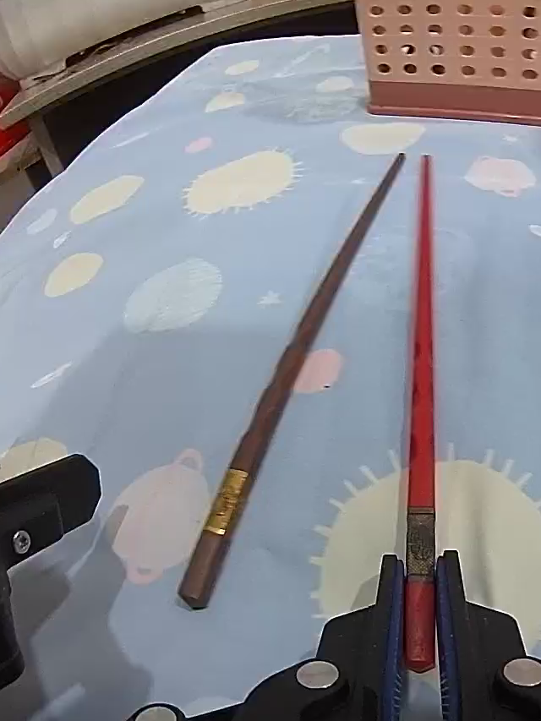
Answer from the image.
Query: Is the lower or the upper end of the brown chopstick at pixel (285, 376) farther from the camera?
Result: upper
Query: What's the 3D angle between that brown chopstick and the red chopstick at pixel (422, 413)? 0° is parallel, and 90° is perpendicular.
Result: 11 deg
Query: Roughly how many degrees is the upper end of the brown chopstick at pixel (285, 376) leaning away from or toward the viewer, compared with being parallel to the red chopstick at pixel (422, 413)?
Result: toward by 5 deg
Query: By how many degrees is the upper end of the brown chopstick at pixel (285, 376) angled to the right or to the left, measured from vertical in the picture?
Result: right by 25 deg
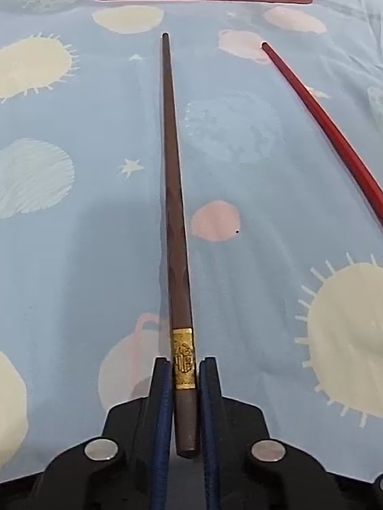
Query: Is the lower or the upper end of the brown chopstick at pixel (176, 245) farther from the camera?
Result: upper
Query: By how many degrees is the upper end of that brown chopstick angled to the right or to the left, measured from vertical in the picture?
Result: left by 3 deg
